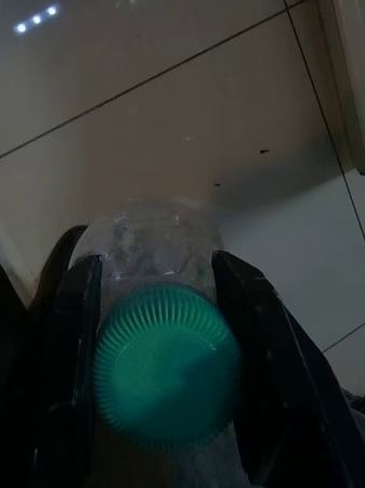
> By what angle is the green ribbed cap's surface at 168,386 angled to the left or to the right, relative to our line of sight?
to the right by 3°
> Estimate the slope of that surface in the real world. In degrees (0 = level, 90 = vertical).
20°
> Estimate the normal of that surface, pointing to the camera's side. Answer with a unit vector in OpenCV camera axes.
[0.08, 0.00, -1.00]
